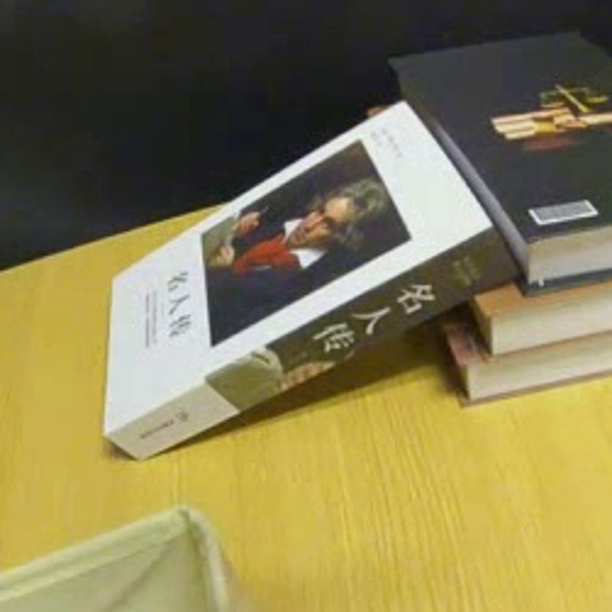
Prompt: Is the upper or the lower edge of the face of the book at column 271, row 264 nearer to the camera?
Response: Lower.

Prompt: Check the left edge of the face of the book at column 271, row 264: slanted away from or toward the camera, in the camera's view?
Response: Away.

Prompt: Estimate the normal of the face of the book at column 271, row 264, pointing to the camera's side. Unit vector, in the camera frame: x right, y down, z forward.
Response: x=-0.55, y=-0.58, z=-0.61

